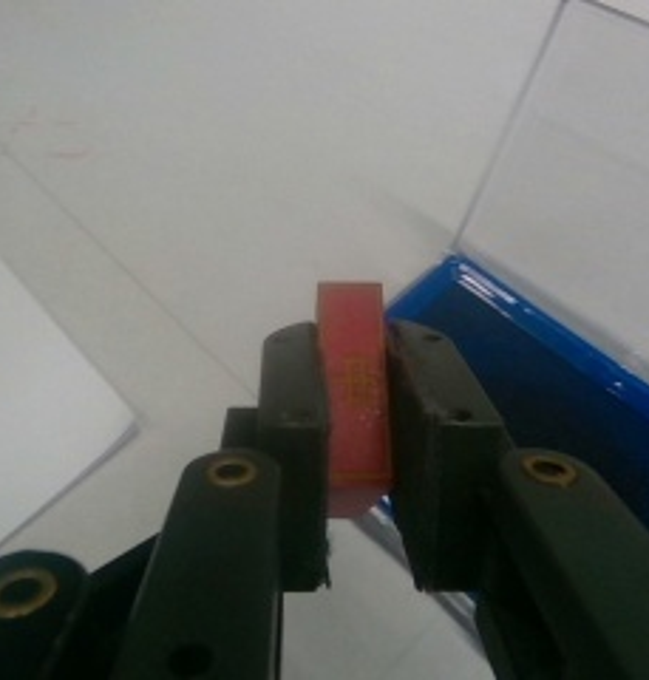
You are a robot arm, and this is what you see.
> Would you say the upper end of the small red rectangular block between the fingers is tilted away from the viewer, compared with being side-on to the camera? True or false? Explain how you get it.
Ends: upper x=346, y=283; lower x=363, y=515
Axis, lower to upper (right, down, forward): x=-0.04, y=-0.88, z=0.48
Result: True.
